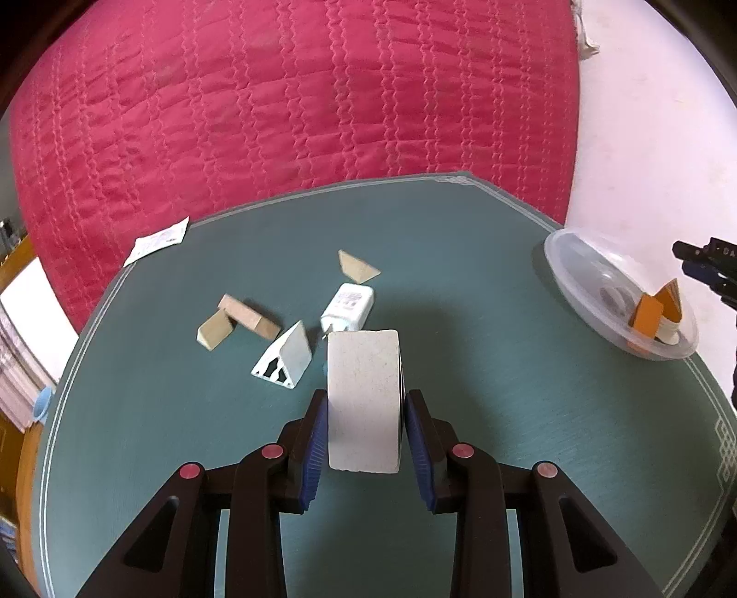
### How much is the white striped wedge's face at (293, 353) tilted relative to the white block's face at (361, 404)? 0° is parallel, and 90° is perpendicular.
84 deg

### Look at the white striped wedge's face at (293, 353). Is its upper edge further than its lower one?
no

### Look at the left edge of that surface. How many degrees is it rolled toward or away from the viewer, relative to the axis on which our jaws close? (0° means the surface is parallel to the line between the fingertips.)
toward by 69 deg

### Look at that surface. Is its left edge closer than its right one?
yes

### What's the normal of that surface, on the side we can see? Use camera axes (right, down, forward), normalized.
(0.94, 0.16, -0.31)

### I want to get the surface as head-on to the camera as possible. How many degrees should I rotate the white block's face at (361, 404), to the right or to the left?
turn it right by 11 deg

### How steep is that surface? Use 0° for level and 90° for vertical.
37 deg

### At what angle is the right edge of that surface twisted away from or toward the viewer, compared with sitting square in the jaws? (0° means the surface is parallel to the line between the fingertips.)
toward by 10 deg

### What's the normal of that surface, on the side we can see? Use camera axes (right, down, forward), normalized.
(-0.17, -0.24, -0.96)

